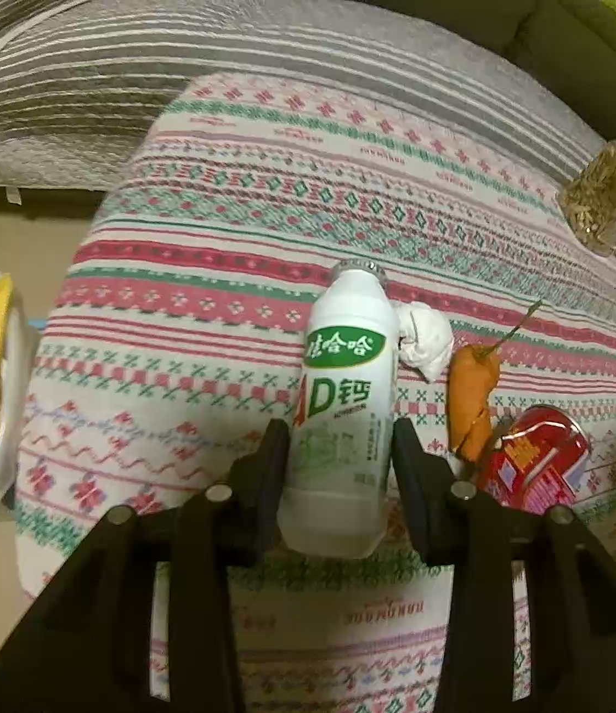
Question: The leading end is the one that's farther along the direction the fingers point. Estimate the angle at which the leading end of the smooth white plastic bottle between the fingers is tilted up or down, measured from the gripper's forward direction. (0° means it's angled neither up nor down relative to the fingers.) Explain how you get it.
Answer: Ends: upper (360, 259); lower (329, 557)
Axis, lower to upper (right, down, forward): x=0.14, y=-0.92, z=0.37
Fingers: x=0.08, y=-0.30, z=0.95
Result: up by 50 degrees

